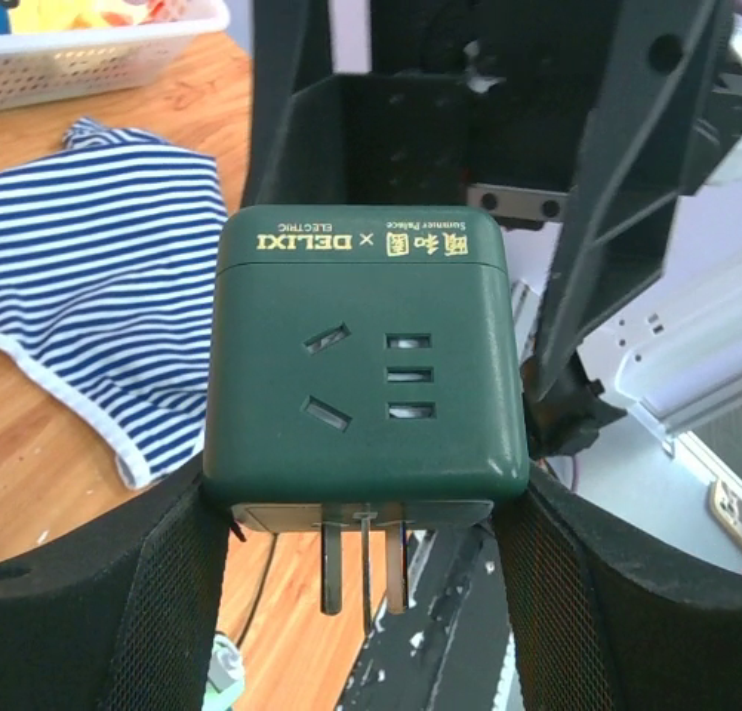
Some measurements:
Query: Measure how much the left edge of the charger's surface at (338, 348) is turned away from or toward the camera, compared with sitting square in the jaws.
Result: 1° toward
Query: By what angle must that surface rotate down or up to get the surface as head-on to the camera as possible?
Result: Turn it 20° down
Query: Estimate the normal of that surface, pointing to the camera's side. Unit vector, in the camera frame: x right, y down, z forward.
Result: (0.01, -0.33, -0.94)
